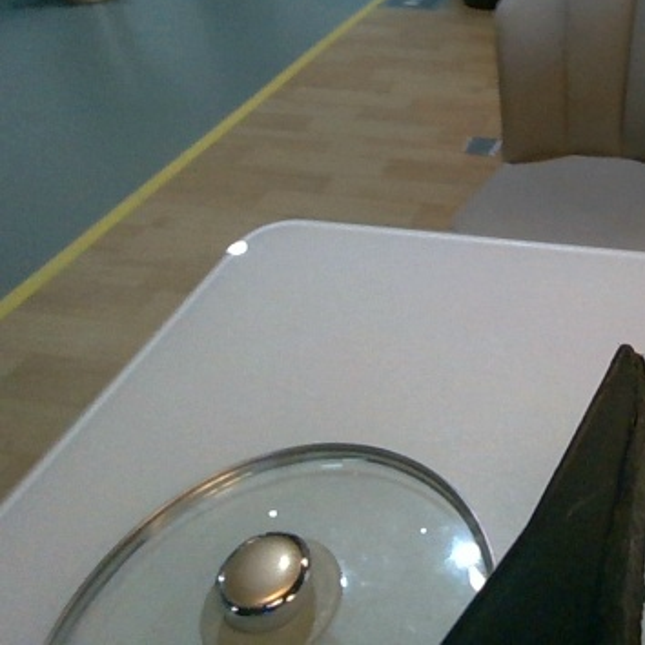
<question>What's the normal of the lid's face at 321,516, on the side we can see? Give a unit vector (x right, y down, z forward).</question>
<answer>[-0.20, -0.78, -0.60]</answer>
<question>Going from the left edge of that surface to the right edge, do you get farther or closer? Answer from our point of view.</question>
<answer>closer</answer>
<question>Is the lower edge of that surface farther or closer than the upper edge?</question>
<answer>closer</answer>
